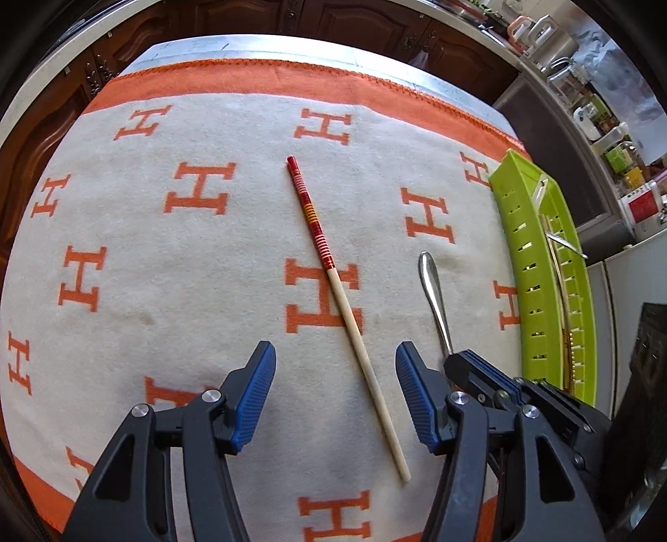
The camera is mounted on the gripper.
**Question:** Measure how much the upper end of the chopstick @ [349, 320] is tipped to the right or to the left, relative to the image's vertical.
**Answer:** to the left by 20°

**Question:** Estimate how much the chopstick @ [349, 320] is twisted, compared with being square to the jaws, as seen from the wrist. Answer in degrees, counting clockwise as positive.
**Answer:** -22

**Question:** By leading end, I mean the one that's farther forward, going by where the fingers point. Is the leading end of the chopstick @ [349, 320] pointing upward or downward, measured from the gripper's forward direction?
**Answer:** upward

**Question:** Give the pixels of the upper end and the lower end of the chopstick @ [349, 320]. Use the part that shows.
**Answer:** [289, 156] and [407, 482]

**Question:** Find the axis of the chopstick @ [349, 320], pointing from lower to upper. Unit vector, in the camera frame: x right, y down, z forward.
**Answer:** (-0.34, -0.92, 0.20)

